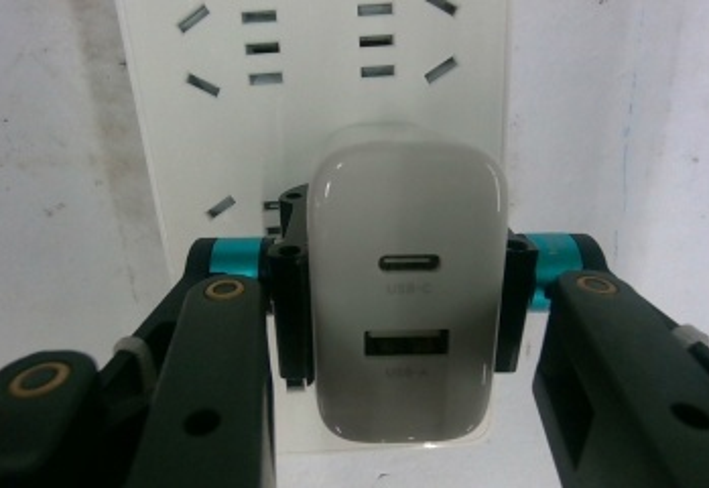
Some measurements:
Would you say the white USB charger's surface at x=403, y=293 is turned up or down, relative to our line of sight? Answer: Down.
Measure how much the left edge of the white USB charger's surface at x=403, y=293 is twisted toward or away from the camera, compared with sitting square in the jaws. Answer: 1 degree away.
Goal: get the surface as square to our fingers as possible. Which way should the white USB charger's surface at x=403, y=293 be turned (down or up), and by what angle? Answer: Turn it 1 degree down.
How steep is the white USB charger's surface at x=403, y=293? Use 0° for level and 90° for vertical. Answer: 2 degrees.
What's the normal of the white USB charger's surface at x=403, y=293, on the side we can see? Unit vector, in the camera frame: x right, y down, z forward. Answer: x=0.00, y=0.30, z=-0.96
